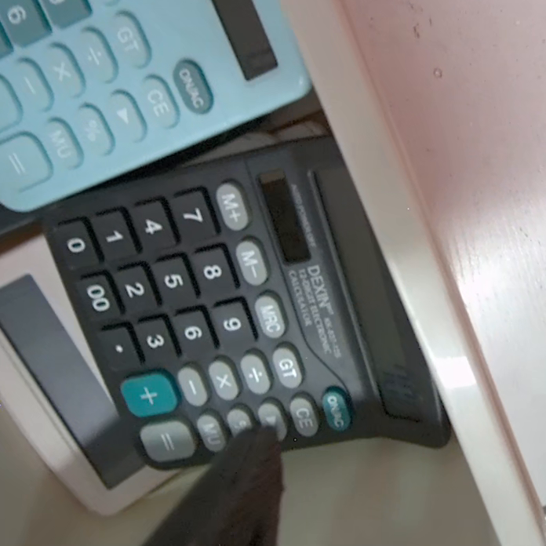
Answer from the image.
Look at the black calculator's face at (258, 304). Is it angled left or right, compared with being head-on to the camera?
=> Left
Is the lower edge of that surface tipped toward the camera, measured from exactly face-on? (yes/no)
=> No
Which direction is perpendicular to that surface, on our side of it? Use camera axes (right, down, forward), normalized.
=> (-0.41, 0.42, -0.81)
